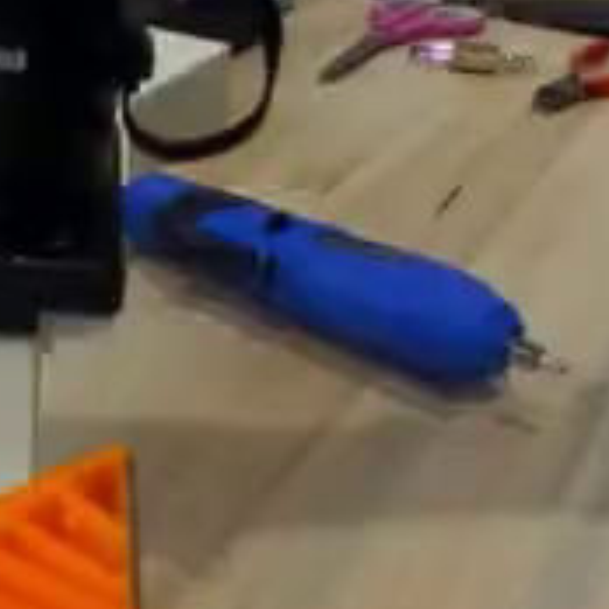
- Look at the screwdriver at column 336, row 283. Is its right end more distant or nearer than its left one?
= Nearer
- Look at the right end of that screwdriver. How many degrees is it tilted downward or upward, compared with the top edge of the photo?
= Down by 22 degrees
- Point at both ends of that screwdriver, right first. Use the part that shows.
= column 559, row 374 and column 123, row 197
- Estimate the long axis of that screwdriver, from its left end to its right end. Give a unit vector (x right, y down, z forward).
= (0.80, 0.35, -0.48)
